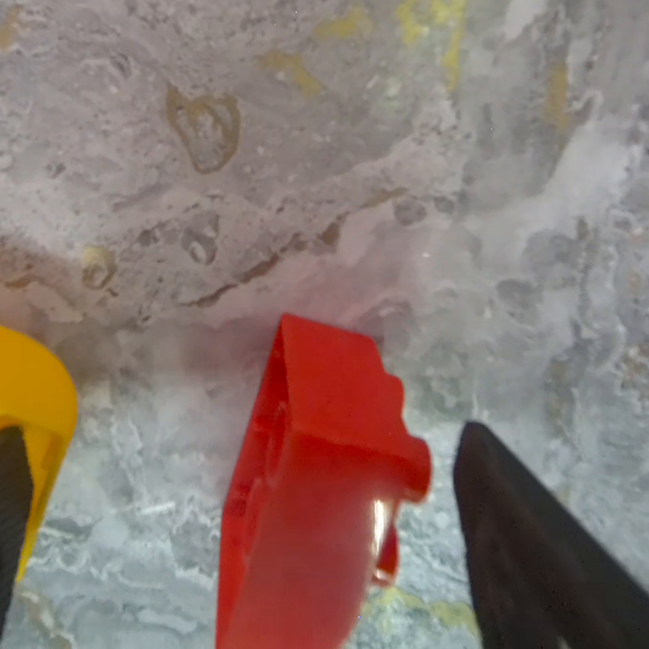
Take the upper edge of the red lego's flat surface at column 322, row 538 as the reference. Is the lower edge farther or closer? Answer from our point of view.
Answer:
Farther.
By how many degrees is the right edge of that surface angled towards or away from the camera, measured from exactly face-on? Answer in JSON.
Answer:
{"direction": "away", "degrees": 8}
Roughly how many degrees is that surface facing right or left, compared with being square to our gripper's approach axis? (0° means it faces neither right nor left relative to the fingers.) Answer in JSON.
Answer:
{"direction": "left", "degrees": 1}
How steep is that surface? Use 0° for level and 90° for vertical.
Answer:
2 degrees.
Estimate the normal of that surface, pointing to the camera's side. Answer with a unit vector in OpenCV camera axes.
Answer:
x=0.12, y=0.53, z=-0.84
